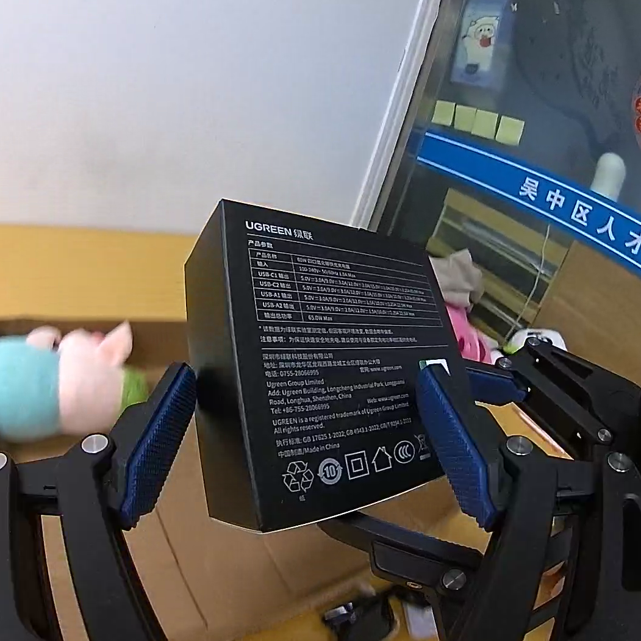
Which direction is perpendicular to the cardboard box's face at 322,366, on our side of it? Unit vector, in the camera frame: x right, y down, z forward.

[0.51, -0.34, -0.79]

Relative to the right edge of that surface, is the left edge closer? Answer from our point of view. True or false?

true

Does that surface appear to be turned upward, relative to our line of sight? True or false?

true

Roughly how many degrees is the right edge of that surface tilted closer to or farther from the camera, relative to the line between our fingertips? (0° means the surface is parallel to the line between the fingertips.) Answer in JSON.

{"direction": "farther", "degrees": 28}

